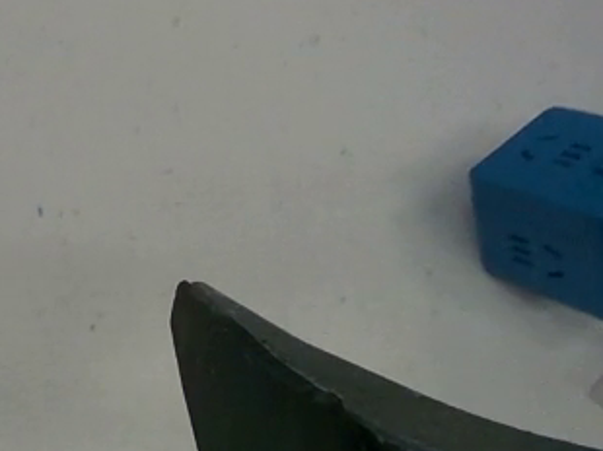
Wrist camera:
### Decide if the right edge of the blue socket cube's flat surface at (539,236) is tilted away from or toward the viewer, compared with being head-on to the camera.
toward the viewer

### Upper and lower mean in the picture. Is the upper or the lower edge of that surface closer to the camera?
the upper edge

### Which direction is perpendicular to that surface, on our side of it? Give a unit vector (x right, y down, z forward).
(-0.70, 0.55, -0.45)

